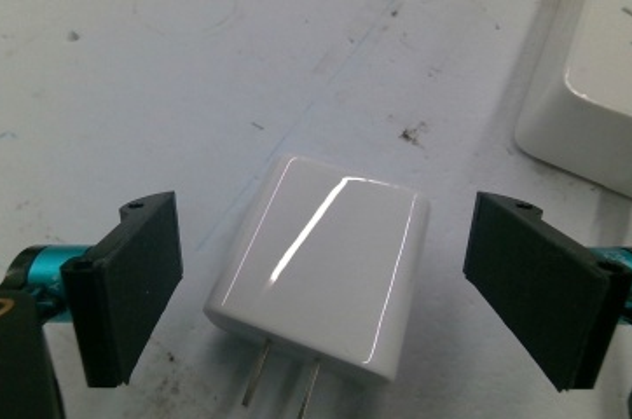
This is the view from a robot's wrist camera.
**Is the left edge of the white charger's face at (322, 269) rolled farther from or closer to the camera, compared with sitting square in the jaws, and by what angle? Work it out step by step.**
Normal (right, down, forward): [0.07, -0.48, -0.87]
Line between the fingertips: [1.00, 0.01, 0.07]
Result: 1 deg closer.

